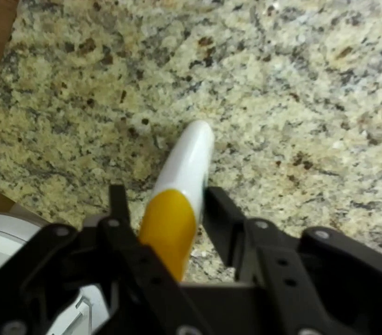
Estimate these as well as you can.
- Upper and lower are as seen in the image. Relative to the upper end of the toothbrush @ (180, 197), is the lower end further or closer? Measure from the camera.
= closer
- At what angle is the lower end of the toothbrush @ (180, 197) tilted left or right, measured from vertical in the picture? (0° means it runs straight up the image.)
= 14 degrees left
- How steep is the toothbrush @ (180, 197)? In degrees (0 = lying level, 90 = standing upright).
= 79 degrees
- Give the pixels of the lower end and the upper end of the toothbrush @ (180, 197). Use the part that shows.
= (160, 275) and (199, 120)
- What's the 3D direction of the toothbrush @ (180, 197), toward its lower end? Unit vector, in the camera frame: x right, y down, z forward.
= x=-0.14, y=0.60, z=-0.79
